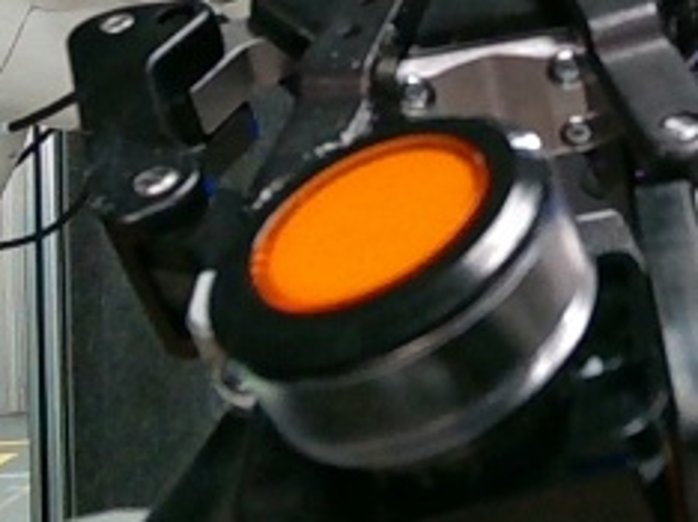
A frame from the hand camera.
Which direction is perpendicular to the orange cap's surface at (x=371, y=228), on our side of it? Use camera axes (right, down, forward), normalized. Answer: (-0.42, -0.70, -0.58)
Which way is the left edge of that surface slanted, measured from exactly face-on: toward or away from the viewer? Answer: away from the viewer
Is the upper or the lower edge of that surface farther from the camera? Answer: the upper edge
